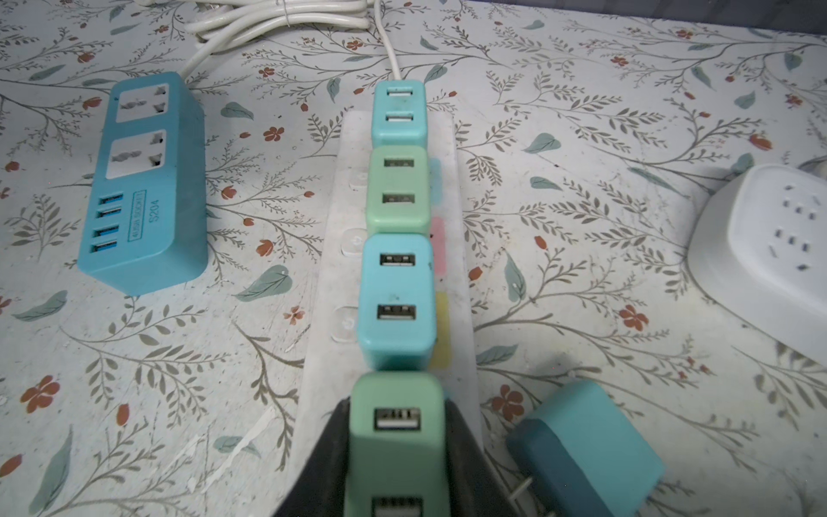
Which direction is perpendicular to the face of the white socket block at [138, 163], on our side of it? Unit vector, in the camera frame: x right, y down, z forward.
(0.04, -0.46, -0.89)
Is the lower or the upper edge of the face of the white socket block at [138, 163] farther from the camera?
Upper.
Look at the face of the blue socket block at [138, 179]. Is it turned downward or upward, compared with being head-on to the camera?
Up.
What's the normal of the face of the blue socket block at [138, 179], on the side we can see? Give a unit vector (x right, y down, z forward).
(0.04, -0.45, -0.89)
